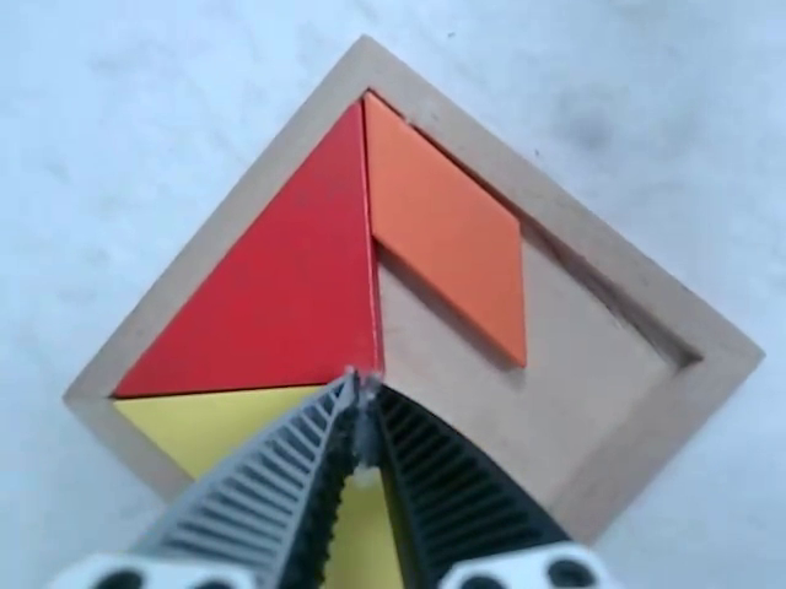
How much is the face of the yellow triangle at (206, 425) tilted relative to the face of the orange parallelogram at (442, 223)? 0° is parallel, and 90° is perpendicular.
3°
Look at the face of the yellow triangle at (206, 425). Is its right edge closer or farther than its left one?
closer
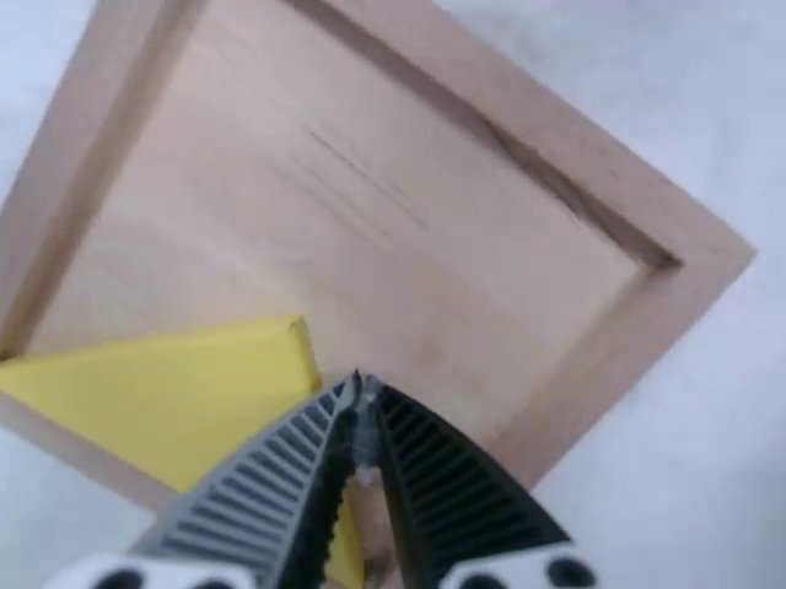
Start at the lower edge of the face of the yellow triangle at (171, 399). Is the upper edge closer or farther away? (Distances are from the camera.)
closer
